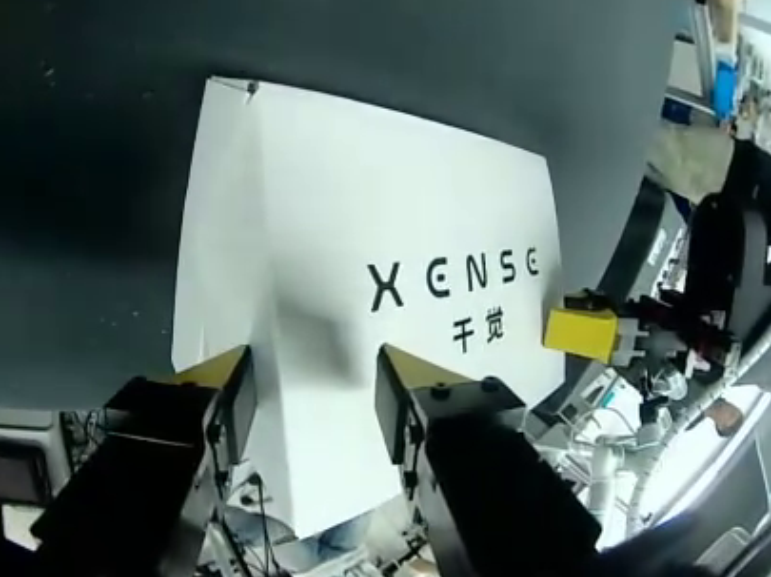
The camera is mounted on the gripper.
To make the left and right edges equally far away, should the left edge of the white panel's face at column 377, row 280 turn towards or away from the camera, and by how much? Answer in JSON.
{"turn": "away", "degrees": 42}
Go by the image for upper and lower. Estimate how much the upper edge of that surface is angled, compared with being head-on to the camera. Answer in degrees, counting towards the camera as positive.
-2
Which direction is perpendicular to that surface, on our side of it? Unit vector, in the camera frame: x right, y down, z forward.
(0.68, -0.01, -0.73)
